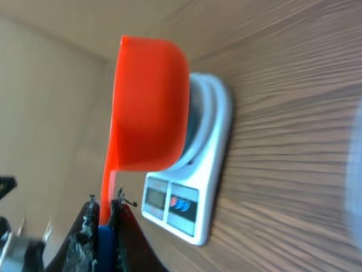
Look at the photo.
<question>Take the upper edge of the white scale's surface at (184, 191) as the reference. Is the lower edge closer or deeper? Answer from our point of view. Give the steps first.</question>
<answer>Normal (right, down, forward): (-0.82, -0.22, -0.53)
Result: closer</answer>
